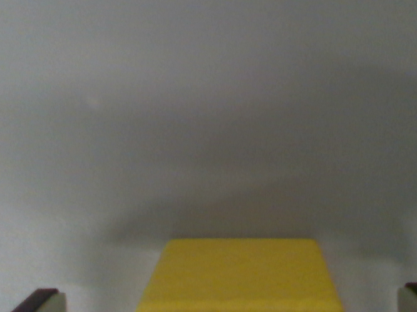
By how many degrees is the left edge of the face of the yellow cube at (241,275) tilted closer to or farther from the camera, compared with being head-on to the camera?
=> 2° closer to the camera
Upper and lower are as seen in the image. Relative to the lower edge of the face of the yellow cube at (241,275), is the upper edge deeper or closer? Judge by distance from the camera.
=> deeper
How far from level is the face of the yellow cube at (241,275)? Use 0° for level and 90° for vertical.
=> 87°
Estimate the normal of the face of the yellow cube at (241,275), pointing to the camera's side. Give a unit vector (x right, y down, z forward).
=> x=0.00, y=-0.98, z=-0.20
